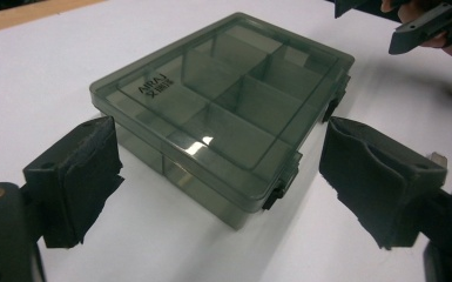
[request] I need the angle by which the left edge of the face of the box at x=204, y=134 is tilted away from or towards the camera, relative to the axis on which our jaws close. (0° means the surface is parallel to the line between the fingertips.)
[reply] 7° towards the camera
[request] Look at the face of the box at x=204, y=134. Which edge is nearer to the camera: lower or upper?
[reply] the lower edge
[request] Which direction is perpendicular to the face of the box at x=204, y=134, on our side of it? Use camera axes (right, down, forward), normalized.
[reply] x=0.19, y=-0.71, z=-0.68
